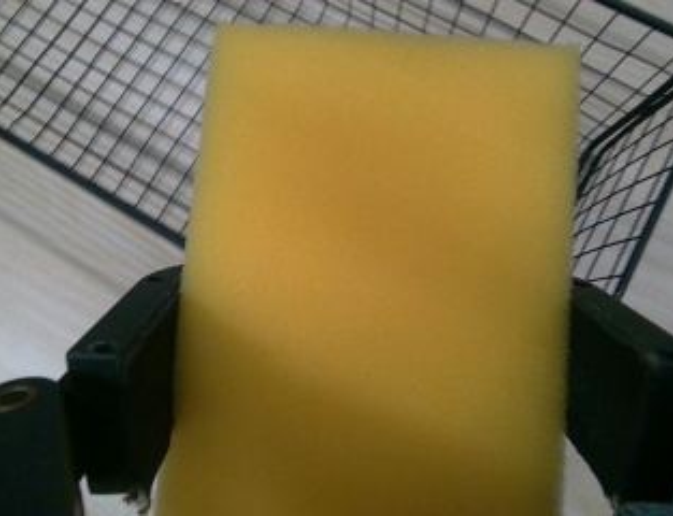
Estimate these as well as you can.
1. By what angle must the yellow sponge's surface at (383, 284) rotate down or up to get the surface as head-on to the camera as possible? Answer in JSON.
{"turn": "down", "degrees": 1}
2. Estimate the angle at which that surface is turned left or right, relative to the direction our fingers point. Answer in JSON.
{"direction": "left", "degrees": 4}
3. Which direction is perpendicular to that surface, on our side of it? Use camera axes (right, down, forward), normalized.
(0.00, -0.07, -1.00)
